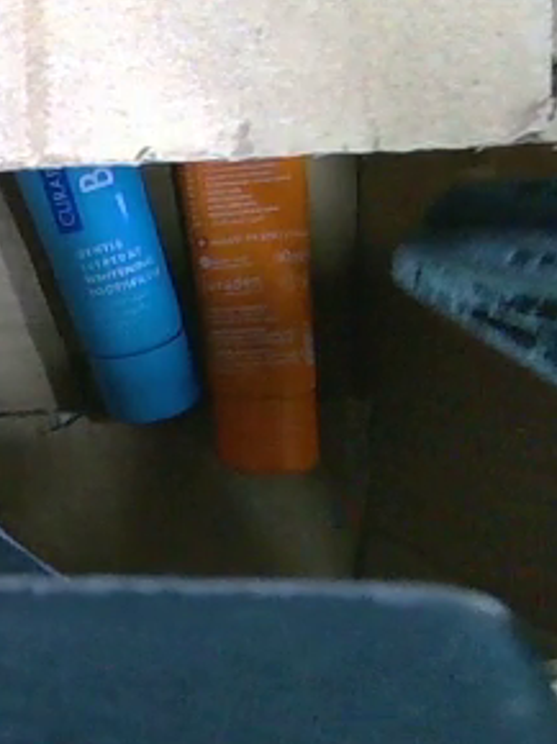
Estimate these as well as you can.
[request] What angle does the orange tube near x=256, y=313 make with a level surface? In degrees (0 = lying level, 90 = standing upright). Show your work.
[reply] Ends: lower x=273, y=472; upper x=240, y=158
Axis, upper to lower (right, down, forward): (0.07, 0.97, 0.25)
Up: (0.49, 0.19, -0.85)
Result: 0 deg
